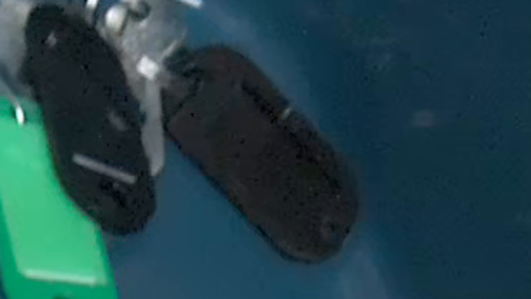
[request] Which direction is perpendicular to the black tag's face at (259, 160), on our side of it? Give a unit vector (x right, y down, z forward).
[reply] [0.31, -0.66, -0.69]
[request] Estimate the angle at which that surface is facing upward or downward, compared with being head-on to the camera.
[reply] 43° up
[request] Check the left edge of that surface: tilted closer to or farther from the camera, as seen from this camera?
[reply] closer
